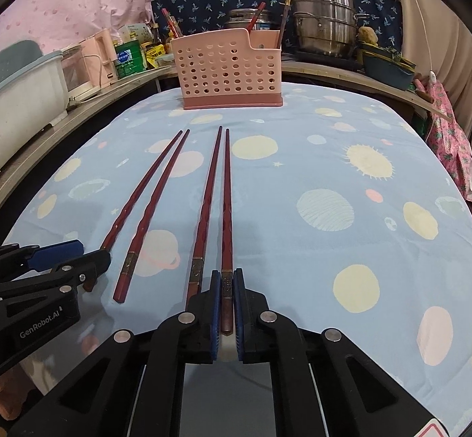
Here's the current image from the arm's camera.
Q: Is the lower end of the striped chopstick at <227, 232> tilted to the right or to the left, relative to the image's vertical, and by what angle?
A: 0 deg
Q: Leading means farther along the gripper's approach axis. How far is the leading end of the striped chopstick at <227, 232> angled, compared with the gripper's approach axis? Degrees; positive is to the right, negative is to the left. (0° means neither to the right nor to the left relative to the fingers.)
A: 0
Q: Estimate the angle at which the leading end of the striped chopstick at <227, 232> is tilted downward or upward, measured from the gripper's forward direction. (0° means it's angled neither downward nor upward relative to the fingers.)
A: 35 deg upward
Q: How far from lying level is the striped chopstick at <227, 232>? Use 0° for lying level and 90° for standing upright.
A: 1 deg
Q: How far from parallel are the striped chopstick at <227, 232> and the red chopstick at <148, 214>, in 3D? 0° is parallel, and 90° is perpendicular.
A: 5 deg
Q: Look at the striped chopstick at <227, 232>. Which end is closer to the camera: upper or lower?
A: the lower end
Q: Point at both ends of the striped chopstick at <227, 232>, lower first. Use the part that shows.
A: <227, 335> and <227, 128>
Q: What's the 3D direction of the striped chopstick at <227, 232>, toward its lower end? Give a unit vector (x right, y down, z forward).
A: [0.03, 0.75, -0.67]
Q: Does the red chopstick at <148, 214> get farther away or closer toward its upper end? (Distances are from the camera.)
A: farther away
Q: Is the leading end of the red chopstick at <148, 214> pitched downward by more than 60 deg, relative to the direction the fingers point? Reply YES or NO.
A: NO
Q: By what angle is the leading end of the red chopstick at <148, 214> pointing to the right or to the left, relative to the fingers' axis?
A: 6 deg to the right
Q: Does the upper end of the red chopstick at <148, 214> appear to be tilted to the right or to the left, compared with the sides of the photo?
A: to the right
